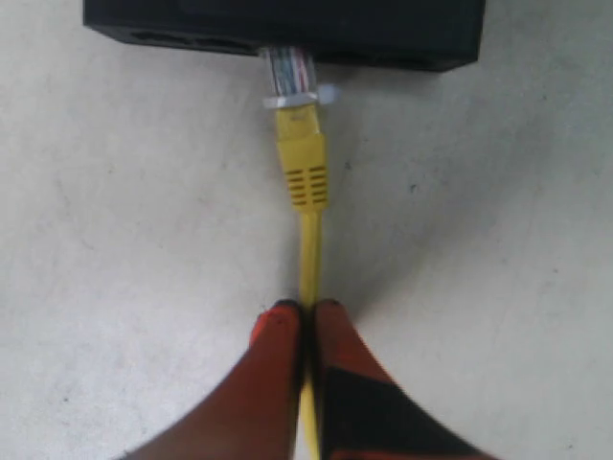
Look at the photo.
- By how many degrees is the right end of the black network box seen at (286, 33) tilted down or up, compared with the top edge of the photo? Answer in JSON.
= {"direction": "down", "degrees": 2}
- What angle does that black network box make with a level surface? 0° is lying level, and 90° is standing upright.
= 3°
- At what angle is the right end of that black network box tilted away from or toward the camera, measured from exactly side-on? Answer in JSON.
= {"direction": "toward", "degrees": 4}
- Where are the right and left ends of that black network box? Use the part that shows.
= (480, 40) and (85, 24)
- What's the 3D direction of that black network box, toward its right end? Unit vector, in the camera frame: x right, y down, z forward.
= x=1.00, y=0.04, z=0.00
